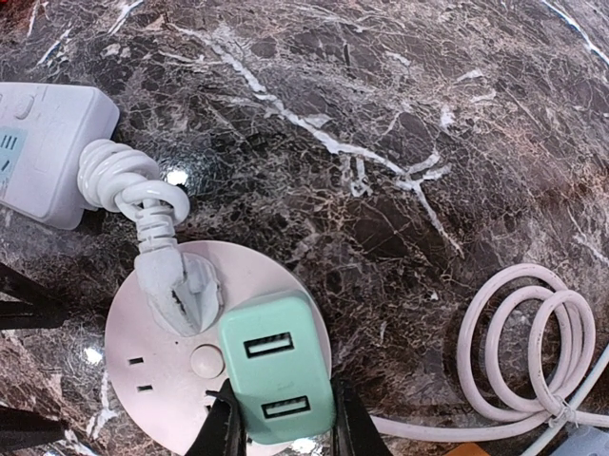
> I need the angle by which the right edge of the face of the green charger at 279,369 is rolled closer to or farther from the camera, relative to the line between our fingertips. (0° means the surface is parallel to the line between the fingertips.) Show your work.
Normal (right, down, forward): [0.02, -0.17, -0.99]
Line between the fingertips: [1.00, -0.01, 0.02]
Result: 0°
